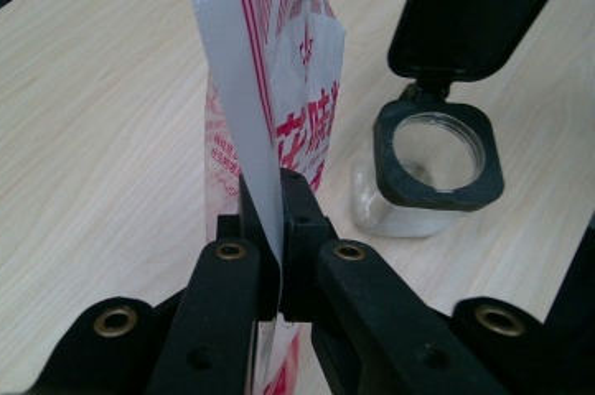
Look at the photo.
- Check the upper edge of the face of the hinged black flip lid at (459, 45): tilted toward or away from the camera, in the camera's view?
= Toward the camera
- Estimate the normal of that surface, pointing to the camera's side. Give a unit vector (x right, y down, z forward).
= (0.01, 0.80, -0.61)
